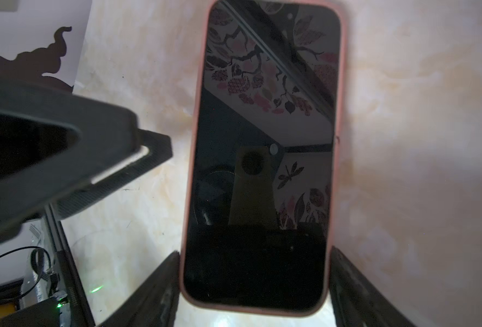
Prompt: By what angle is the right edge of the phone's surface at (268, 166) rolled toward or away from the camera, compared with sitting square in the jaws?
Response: 3° toward the camera

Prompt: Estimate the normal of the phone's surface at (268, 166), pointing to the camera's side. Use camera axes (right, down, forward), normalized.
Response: x=-0.14, y=-0.06, z=-0.99

